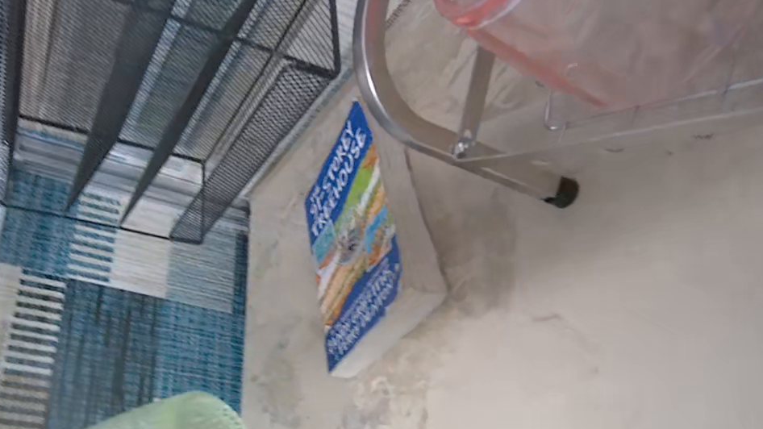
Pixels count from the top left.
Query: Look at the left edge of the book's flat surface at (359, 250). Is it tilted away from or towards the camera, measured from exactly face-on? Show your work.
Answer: Normal (right, down, forward): x=-0.86, y=-0.19, z=-0.48
Result: away
